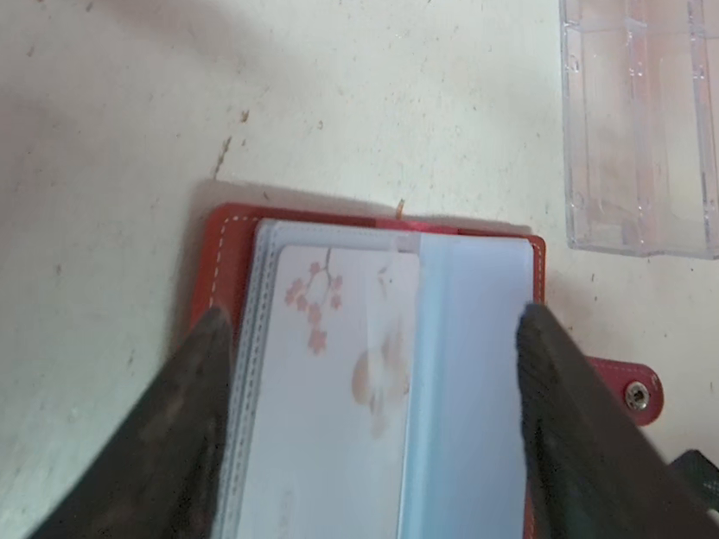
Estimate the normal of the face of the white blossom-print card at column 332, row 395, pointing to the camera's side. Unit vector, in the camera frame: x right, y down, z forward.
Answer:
[0.70, 0.16, -0.70]
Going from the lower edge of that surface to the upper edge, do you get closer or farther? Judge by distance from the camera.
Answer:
Closer
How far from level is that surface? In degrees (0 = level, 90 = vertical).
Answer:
1°
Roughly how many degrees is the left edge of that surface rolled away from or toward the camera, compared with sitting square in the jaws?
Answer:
Toward the camera by 46°
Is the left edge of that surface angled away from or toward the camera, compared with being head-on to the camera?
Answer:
Toward the camera
